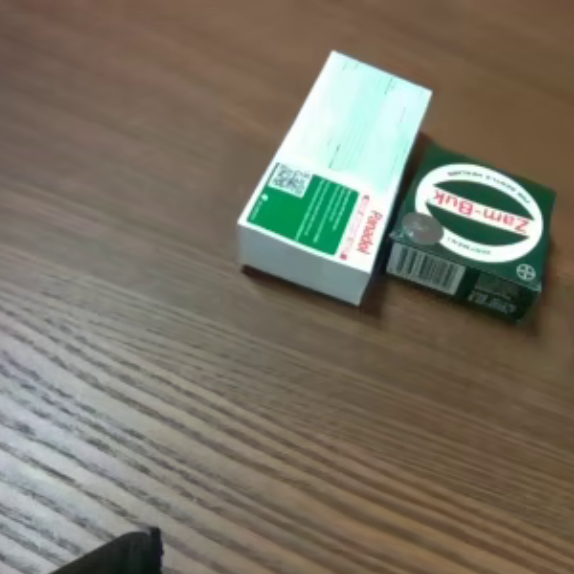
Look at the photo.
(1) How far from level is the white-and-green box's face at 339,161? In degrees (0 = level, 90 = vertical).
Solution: 0 degrees
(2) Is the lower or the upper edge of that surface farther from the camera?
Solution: Upper
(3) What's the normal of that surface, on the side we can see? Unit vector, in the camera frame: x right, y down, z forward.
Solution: (0.07, -0.59, -0.80)
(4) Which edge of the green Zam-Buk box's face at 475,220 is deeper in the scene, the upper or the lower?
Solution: Upper
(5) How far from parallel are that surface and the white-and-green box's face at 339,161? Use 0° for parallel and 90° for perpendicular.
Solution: 4 degrees
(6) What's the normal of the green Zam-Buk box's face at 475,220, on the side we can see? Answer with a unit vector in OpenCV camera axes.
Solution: (0.00, -0.59, -0.81)
